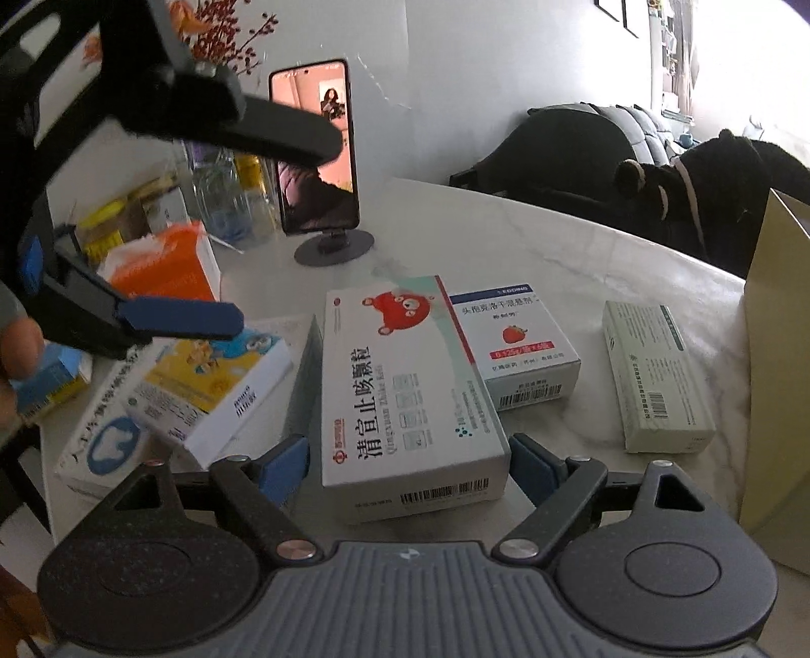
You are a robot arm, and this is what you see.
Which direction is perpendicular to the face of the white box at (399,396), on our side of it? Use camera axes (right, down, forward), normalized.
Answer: (-0.09, -0.78, -0.62)
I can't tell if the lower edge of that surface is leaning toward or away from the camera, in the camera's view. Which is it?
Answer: toward
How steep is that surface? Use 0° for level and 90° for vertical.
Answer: 1°
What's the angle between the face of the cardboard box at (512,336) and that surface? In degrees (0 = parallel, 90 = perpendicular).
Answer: 2°
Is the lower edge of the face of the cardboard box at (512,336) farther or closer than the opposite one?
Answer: closer
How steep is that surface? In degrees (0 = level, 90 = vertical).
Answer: 2°
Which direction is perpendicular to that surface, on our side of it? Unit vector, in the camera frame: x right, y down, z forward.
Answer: (-0.13, -0.78, -0.61)
